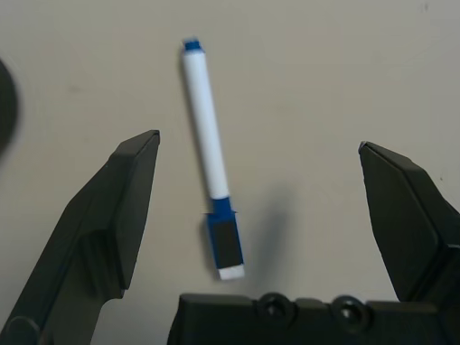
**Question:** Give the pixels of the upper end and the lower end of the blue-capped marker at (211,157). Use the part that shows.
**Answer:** (191,39) and (232,279)

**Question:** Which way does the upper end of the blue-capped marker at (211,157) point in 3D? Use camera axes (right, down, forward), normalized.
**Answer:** [-0.16, -0.96, -0.25]

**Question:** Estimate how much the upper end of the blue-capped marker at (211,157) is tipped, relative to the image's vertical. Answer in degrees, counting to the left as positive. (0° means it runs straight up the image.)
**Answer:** 10

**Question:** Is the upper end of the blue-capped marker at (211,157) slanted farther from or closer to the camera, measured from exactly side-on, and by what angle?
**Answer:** Closer to the camera by 13 degrees.

